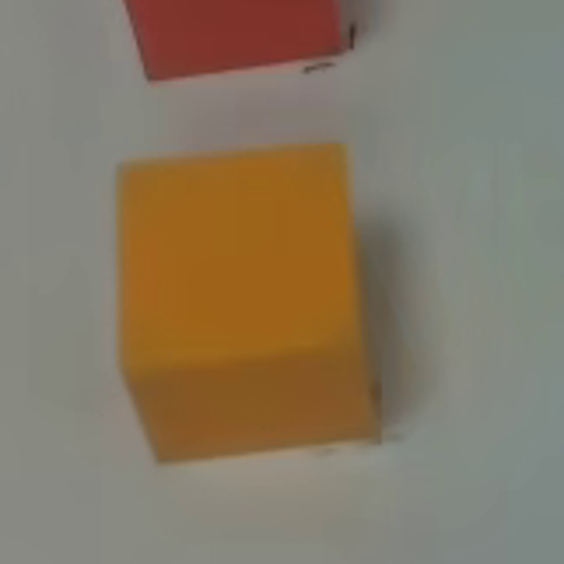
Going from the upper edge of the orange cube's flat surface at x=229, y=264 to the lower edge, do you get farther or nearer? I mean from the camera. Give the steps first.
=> Normal (right, down, forward): x=-0.11, y=-0.45, z=-0.89
Result: nearer
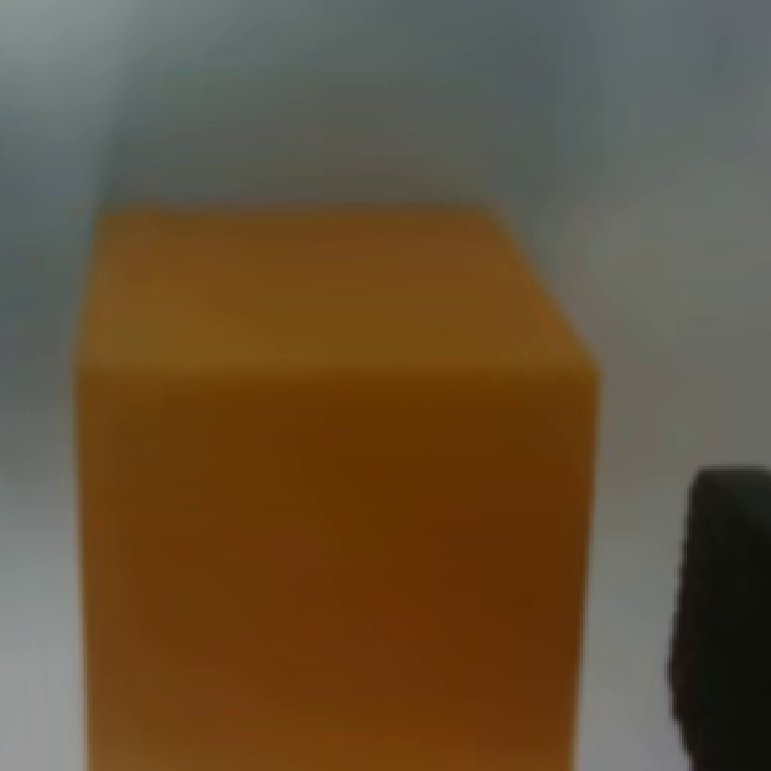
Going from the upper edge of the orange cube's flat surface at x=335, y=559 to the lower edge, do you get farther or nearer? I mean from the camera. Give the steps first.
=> Normal (right, down, forward): x=0.13, y=0.37, z=-0.92
Result: farther
